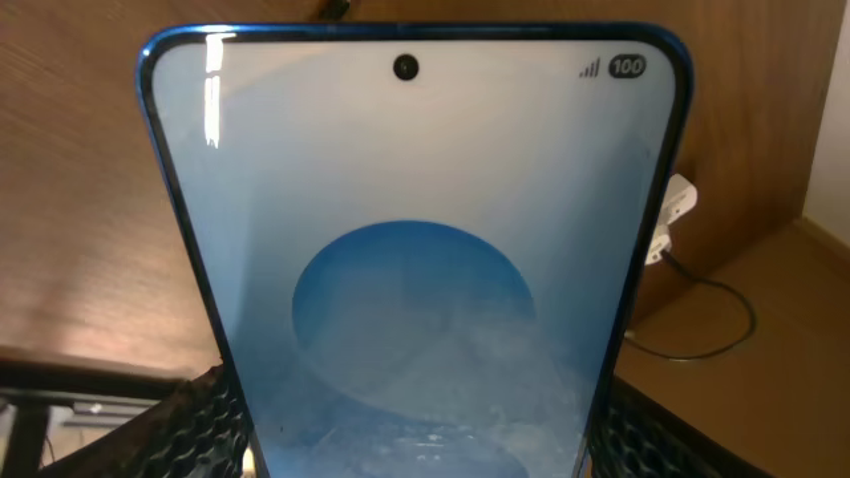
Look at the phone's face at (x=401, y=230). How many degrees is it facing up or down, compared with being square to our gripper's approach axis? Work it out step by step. Normal (right, down, forward): x=-0.05, y=0.46, z=-0.89
Fingers: x=0.00, y=-0.44, z=0.90
Result: down by 1°
